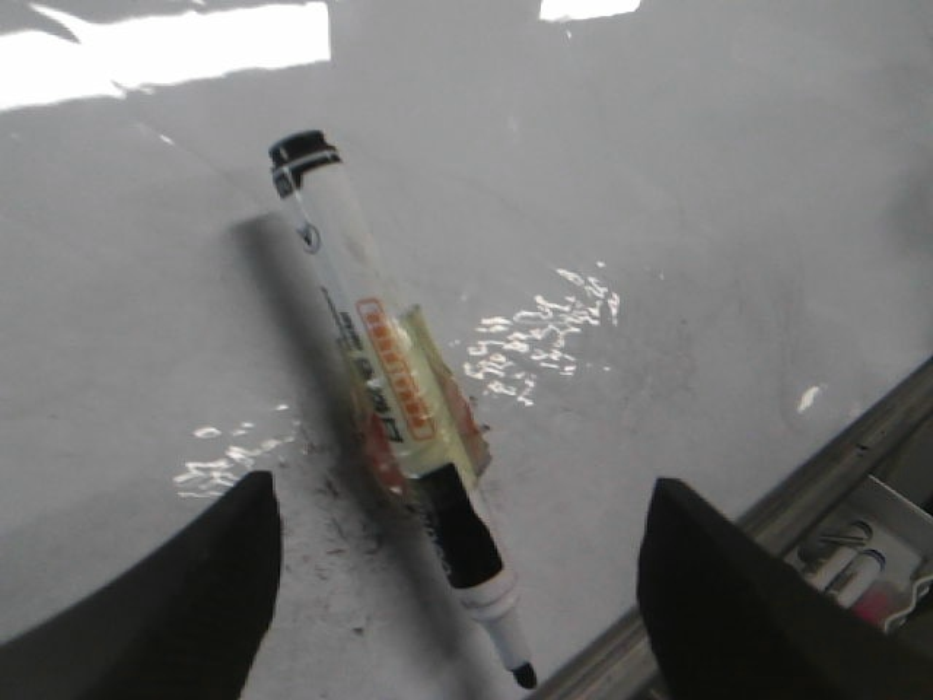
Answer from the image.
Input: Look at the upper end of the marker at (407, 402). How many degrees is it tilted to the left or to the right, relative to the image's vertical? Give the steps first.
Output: Ends: upper (292, 135); lower (530, 688)
Result: 23 degrees to the left
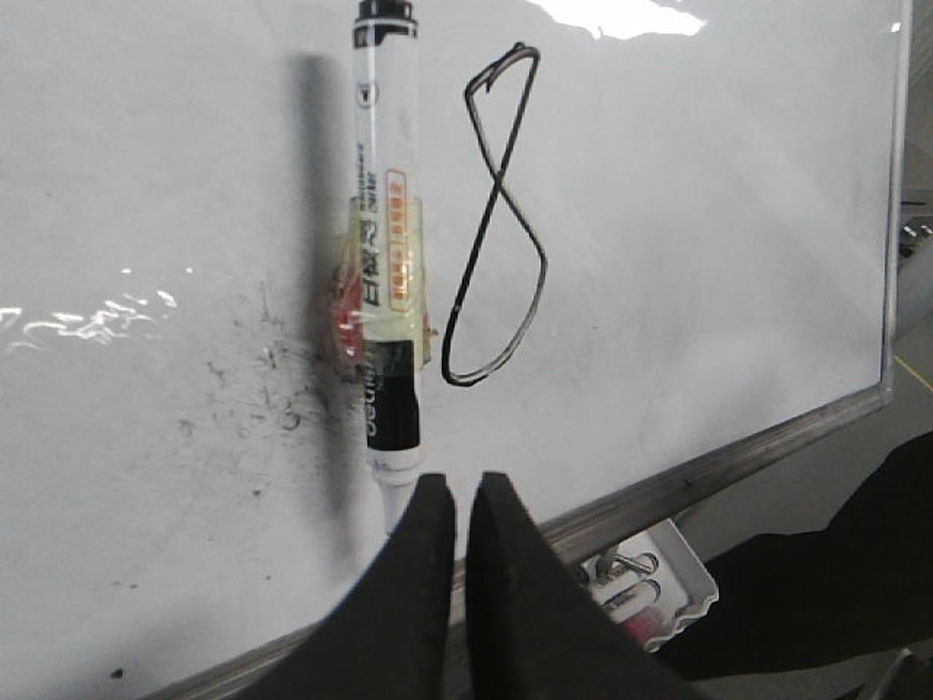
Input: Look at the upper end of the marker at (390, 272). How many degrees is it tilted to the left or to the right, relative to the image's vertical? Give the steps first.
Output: Ends: upper (380, 0); lower (399, 529)
Result: 2 degrees to the left
